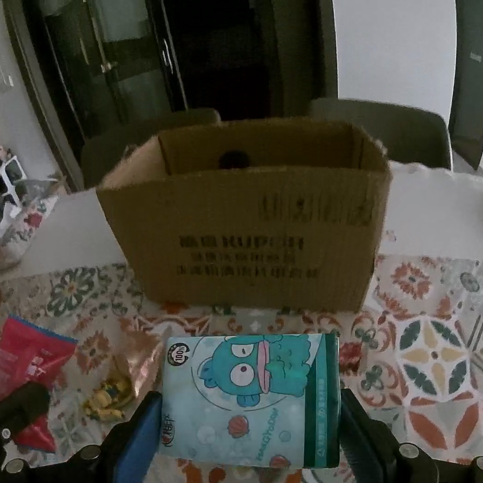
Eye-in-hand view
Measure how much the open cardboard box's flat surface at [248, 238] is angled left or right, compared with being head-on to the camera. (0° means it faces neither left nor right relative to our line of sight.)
12 degrees left
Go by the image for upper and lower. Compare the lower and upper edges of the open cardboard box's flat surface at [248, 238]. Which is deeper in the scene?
the lower edge
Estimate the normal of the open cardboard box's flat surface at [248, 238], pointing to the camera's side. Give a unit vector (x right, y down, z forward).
x=-0.17, y=0.65, z=-0.74
